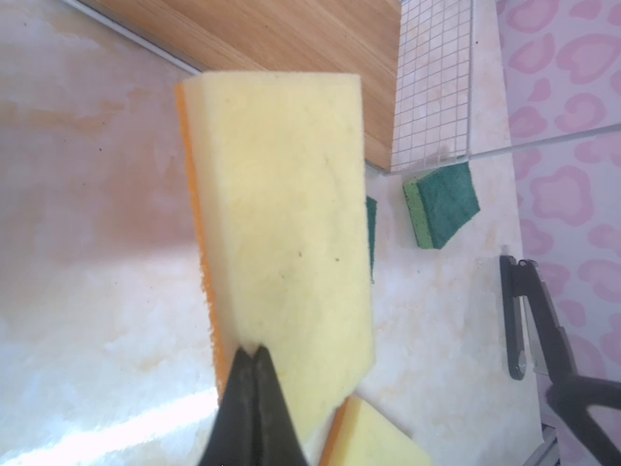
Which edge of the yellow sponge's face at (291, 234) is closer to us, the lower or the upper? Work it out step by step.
Normal (right, down, forward): [0.75, 0.12, -0.65]
Result: Upper
